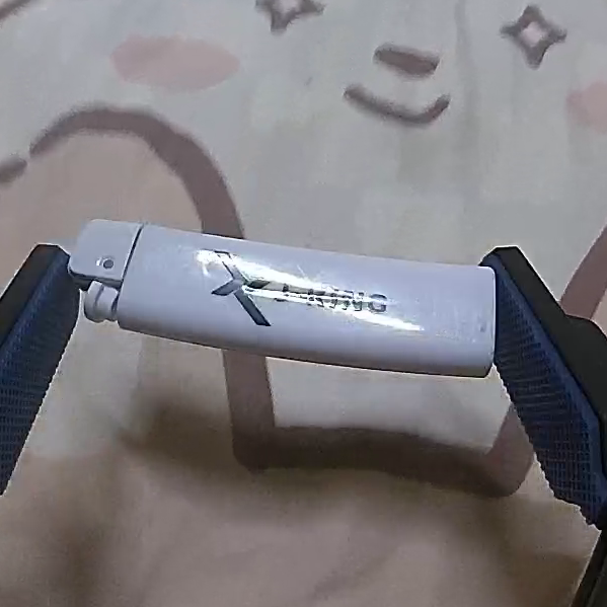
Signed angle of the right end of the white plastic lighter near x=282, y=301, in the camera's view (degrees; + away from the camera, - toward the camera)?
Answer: -5
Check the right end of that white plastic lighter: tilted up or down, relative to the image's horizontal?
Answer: down
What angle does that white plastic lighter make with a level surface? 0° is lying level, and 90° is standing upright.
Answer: 3 degrees
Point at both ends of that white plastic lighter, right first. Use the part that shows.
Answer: x=496, y=330 and x=70, y=256
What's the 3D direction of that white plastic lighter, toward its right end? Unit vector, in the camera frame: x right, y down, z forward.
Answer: (0.98, 0.17, -0.05)
